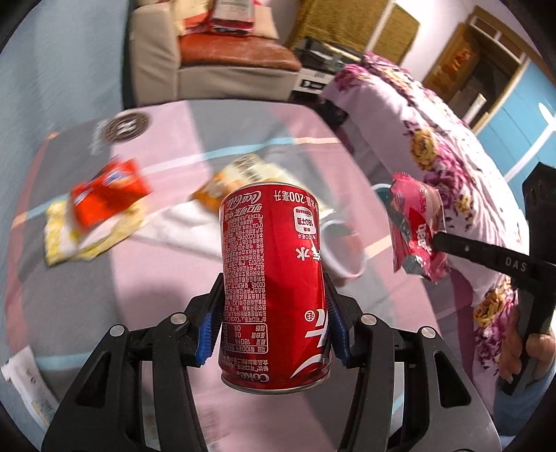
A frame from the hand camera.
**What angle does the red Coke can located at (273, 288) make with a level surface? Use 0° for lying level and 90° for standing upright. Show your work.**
Ends: lower (279, 393); upper (267, 182)
Axis, upper to lower (right, down, forward): x=0.07, y=0.94, z=-0.33
Up: x=0.29, y=-0.47, z=-0.83
Result: 8 degrees.

